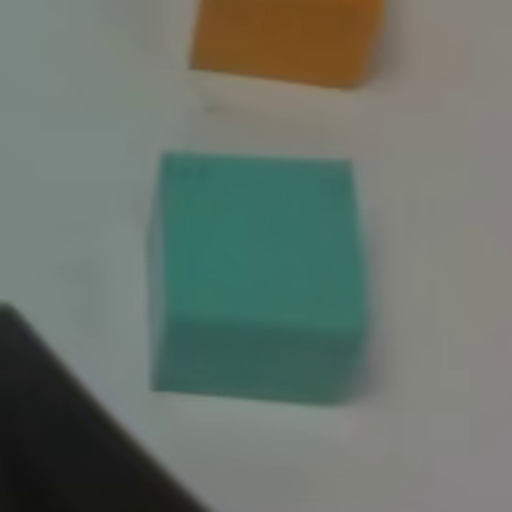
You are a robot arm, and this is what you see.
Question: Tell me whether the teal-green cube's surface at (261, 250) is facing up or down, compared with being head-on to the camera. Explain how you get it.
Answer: Normal (right, down, forward): [0.15, -0.46, -0.87]
Result: Up.

